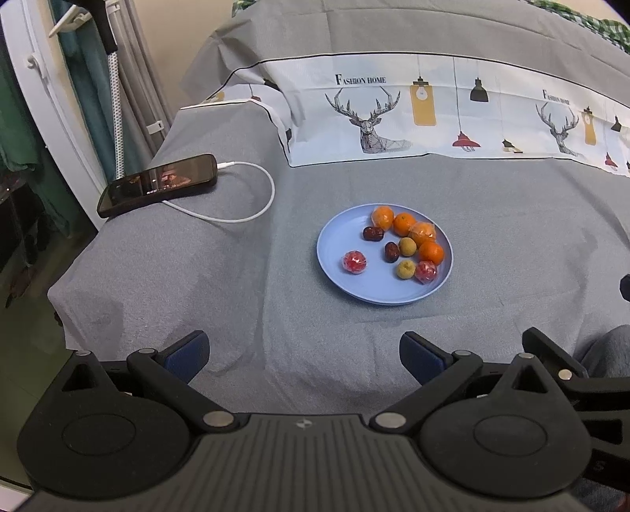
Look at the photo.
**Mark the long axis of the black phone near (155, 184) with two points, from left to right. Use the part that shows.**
(95, 205) and (217, 167)

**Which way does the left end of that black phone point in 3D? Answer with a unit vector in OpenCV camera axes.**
[-0.94, 0.25, -0.24]

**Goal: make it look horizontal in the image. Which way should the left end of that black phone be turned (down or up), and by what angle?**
Turn it 17° up

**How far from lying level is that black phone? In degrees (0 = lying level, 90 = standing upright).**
8°

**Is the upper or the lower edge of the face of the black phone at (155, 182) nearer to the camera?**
Lower

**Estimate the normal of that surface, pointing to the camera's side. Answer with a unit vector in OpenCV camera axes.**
[0.02, -0.65, -0.76]

